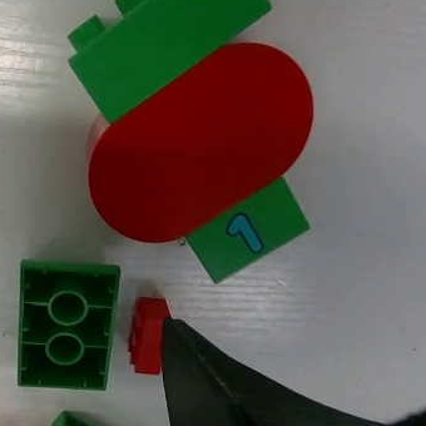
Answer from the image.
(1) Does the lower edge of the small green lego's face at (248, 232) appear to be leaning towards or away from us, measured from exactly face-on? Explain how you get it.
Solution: Normal (right, down, forward): (0.24, 0.31, -0.92)
Result: away from us
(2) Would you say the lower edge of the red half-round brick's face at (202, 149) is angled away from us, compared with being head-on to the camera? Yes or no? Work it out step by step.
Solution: Normal (right, down, forward): (0.25, 0.32, -0.91)
Result: yes
